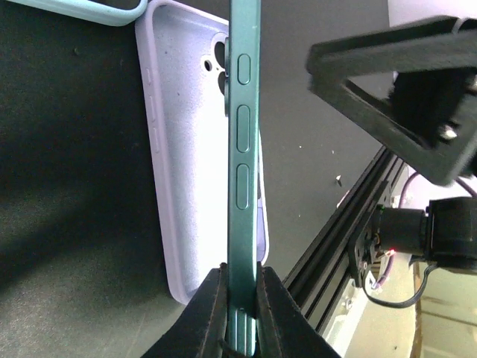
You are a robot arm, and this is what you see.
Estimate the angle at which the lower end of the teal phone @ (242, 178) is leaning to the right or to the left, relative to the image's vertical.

1 degree to the left

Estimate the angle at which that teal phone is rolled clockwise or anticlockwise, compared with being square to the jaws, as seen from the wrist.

1 degree clockwise

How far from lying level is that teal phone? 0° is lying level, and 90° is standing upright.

5 degrees

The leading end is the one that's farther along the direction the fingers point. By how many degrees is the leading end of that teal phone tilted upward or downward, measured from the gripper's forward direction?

72 degrees upward

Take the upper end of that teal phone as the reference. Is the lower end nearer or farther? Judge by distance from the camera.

farther

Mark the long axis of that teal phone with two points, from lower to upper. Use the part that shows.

(240, 355) and (245, 0)

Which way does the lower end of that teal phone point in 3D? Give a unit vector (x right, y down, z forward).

[-0.01, 0.99, 0.12]

